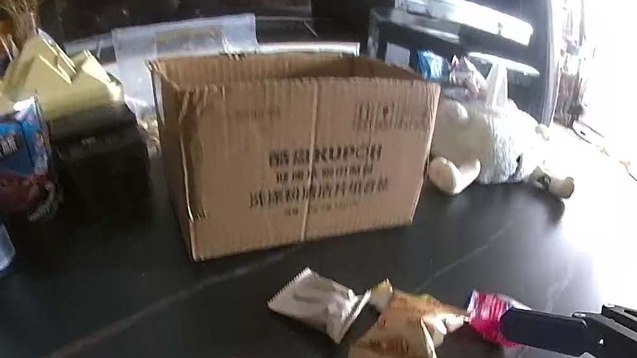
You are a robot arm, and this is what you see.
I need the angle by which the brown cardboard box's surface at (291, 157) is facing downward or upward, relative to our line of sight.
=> down by 26 degrees
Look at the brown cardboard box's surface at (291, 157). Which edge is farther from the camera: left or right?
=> right
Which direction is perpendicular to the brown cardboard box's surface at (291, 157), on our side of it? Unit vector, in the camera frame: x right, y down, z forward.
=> [0.43, 0.46, -0.78]
